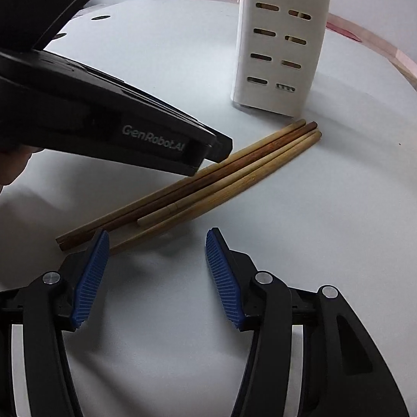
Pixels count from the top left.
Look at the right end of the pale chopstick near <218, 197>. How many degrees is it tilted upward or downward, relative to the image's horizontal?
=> up by 29°
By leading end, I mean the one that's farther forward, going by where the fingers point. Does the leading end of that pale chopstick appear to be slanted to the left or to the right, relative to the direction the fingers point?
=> right
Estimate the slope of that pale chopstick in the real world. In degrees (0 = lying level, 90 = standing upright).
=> 1°
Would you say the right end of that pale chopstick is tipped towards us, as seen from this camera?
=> no
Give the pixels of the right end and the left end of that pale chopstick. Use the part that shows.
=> <322, 135> and <110, 252>
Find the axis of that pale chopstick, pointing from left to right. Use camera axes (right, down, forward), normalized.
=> x=0.81, y=-0.44, z=0.40
